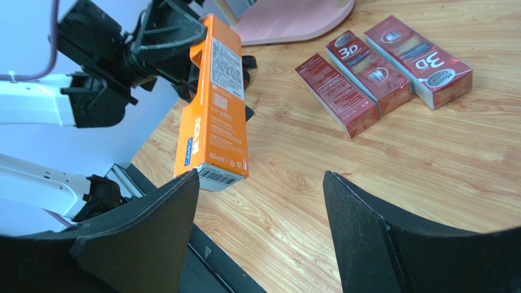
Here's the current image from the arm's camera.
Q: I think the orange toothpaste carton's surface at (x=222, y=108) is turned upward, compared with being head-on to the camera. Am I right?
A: Yes
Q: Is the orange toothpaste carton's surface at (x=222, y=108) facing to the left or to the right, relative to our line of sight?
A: To the right
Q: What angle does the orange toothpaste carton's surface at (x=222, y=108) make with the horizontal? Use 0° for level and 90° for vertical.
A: 76°
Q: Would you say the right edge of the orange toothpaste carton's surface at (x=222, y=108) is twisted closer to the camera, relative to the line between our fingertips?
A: No
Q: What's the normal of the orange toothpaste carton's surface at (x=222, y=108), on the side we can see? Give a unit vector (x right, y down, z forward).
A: (0.72, -0.41, -0.55)
